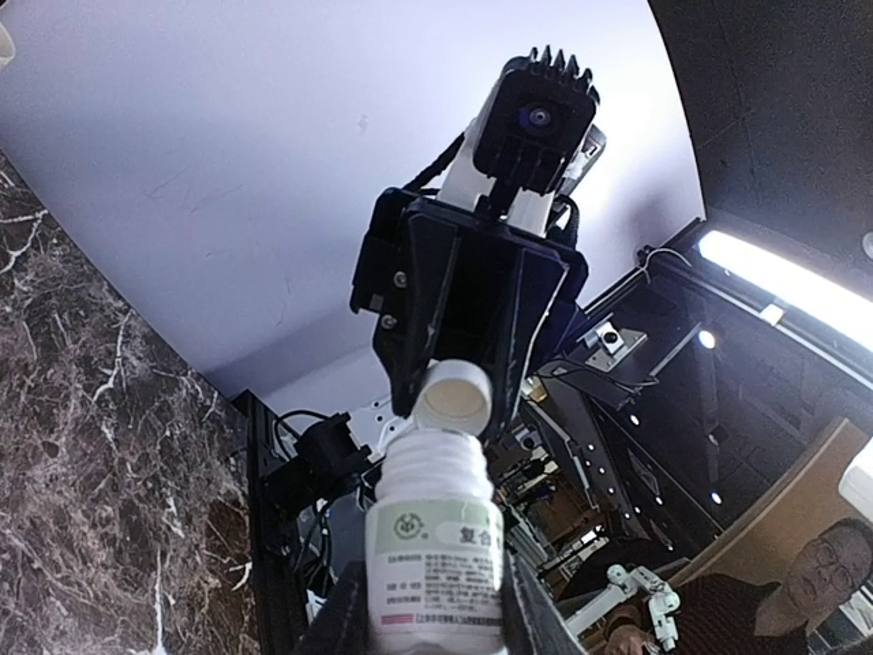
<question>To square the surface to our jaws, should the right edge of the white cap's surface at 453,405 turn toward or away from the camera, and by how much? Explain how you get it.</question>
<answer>Normal (right, down, forward): x=0.04, y=-0.03, z=-1.00
Line between the fingertips: x=1.00, y=-0.02, z=0.01
Result: turn it toward the camera by 2°</answer>
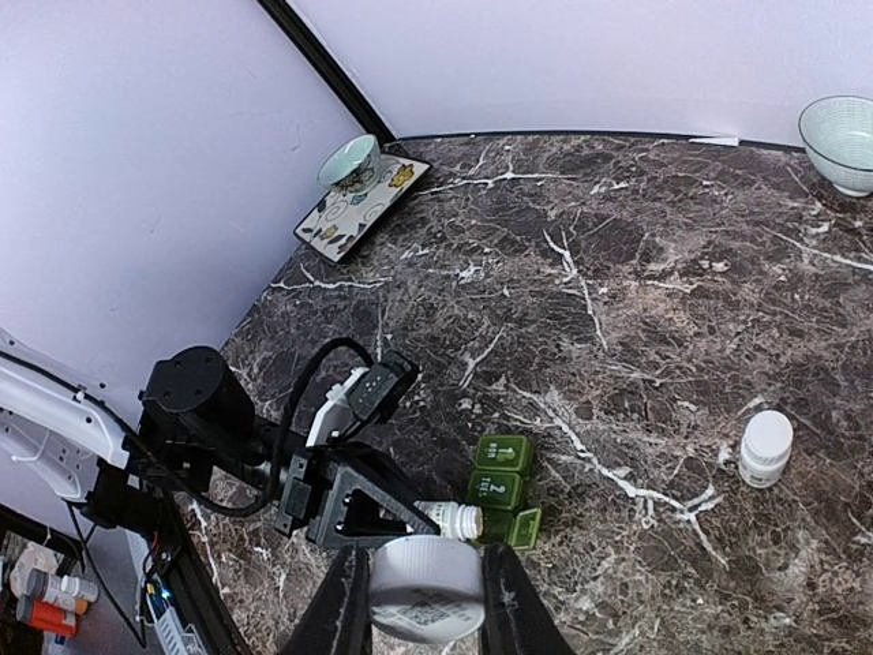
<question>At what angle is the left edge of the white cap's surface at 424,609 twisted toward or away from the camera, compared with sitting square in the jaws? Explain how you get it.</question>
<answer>Normal (right, down, forward): x=-0.01, y=0.37, z=-0.93
Line between the fingertips: x=1.00, y=-0.01, z=0.02
Result: away by 2°</answer>
